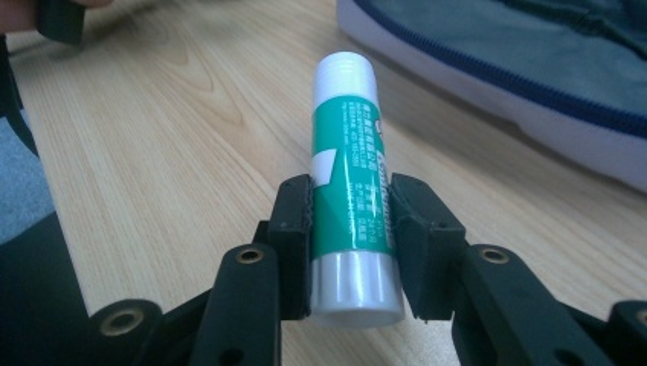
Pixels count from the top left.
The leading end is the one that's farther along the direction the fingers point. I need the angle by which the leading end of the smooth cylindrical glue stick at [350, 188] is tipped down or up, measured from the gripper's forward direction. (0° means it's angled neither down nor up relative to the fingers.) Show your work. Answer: Ends: upper [341, 52]; lower [360, 326]
Axis, lower to upper (right, down, forward): x=-0.02, y=-0.86, z=0.52
Fingers: x=-0.01, y=-0.31, z=0.95
Result: 41° up
